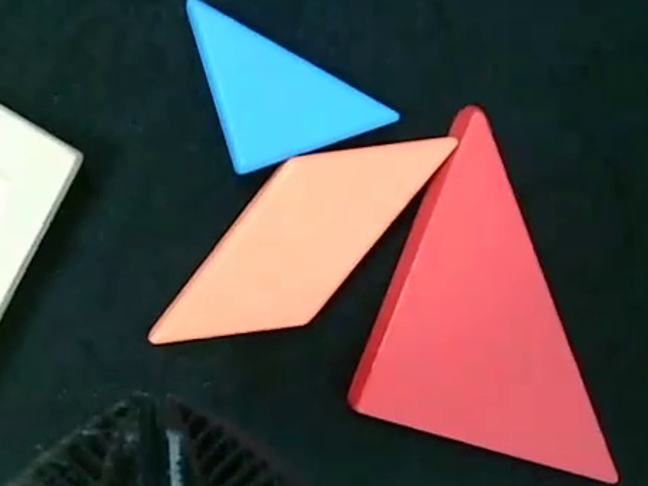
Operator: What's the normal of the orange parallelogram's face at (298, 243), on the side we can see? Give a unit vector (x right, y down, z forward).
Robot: x=0.22, y=0.11, z=-0.97
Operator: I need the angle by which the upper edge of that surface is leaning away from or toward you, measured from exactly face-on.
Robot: 7° toward
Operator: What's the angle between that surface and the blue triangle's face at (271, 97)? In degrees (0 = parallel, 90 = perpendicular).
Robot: 4°
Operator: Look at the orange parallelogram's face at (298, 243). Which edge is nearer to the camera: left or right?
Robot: left
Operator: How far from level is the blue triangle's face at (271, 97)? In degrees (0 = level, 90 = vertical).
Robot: 4°
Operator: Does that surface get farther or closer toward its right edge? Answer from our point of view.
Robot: farther
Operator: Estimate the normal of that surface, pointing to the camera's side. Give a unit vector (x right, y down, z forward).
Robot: x=0.26, y=0.06, z=-0.96
